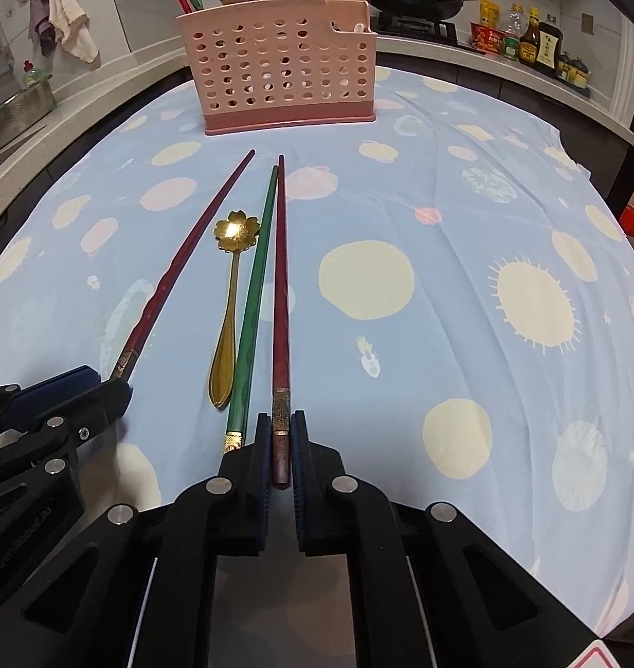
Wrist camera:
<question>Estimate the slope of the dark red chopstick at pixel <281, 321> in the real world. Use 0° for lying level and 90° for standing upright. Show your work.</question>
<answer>Ends: upper <281, 155>; lower <281, 488>
Axis, lower to upper (right, down, forward): (-0.06, -0.85, 0.52)
Up: (-0.01, -0.51, -0.86)
Result: 1°</answer>
